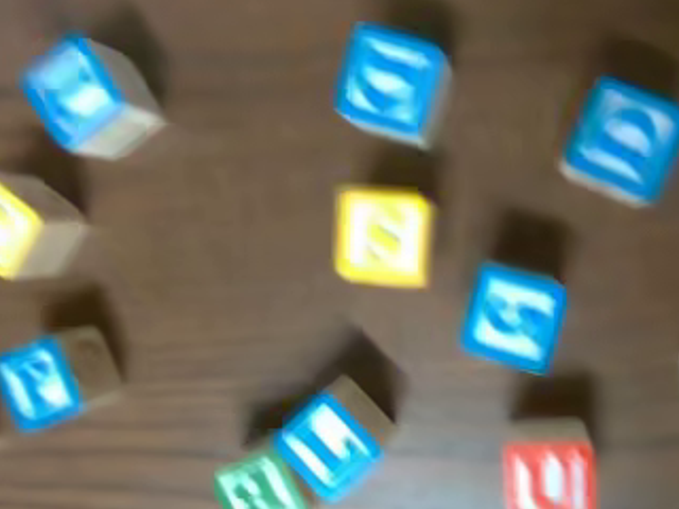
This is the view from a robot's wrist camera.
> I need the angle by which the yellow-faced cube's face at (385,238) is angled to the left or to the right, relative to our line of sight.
left by 12°
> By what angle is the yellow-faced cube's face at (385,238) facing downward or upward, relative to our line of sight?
down by 2°
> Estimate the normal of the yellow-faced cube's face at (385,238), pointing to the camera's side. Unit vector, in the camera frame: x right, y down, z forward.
(-0.27, 0.05, -0.96)
